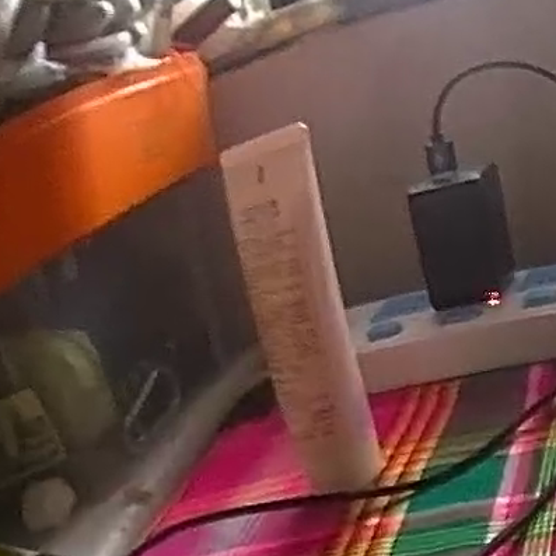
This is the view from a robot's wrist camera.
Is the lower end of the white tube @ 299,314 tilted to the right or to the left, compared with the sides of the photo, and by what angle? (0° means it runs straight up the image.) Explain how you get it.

Ends: lower 352,493; upper 262,134
Result: 14 deg right

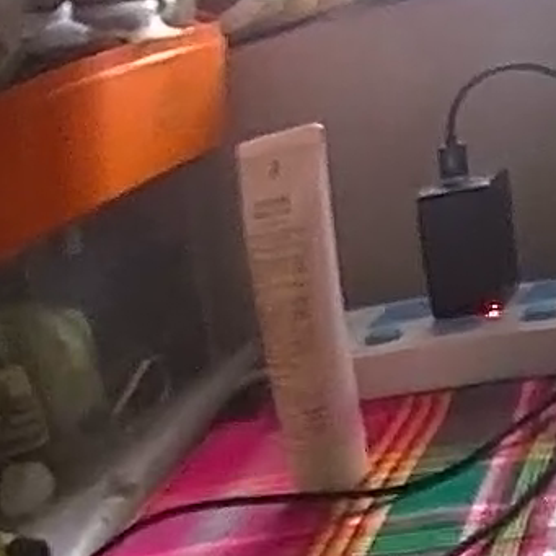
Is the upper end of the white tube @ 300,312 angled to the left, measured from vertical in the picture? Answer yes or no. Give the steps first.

Ends: upper 280,130; lower 334,493
Result: yes

